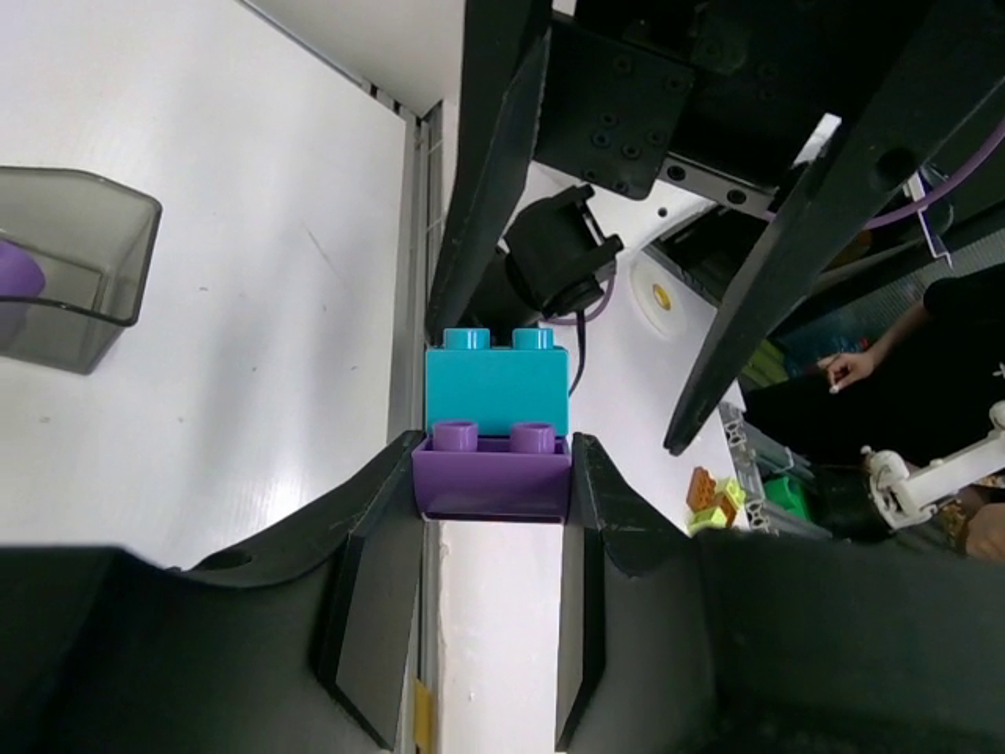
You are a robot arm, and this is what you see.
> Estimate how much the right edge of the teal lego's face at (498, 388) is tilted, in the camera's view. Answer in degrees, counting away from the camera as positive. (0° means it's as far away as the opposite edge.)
-3
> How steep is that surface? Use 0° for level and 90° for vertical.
57°.
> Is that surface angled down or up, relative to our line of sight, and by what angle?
Down by 3°.
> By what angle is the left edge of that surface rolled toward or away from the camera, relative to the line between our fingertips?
Away by 3°.
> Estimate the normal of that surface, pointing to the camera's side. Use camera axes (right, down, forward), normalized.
[-0.05, 0.03, -1.00]
